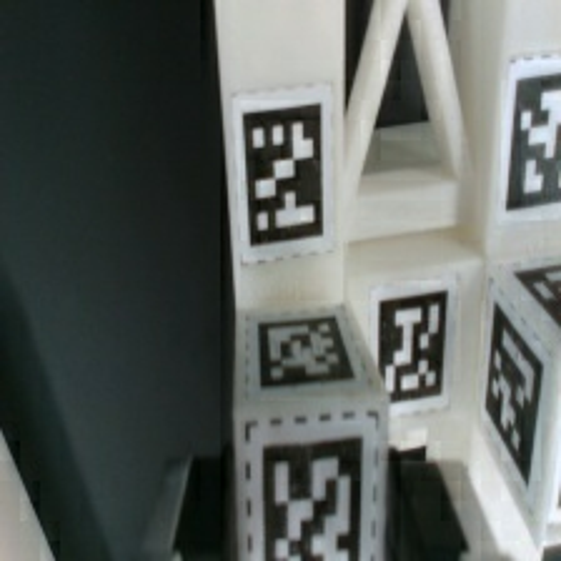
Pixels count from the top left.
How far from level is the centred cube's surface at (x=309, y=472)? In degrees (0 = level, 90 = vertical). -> 6°
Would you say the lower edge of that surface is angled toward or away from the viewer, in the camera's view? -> away
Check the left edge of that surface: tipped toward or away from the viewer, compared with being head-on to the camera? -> toward
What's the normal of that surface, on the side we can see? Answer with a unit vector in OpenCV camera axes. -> (0.09, 0.30, -0.95)
